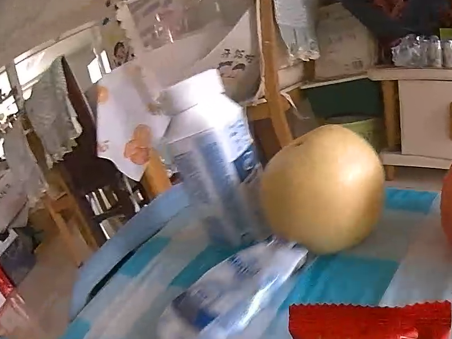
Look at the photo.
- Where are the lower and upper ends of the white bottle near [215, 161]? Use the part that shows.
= [242, 247] and [193, 75]
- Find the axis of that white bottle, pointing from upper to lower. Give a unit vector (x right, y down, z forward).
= (0.30, 0.93, 0.22)
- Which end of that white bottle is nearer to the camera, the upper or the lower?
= The upper end.
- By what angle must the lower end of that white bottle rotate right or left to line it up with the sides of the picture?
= Turn it 16° left.
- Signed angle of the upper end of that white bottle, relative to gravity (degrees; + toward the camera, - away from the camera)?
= -3
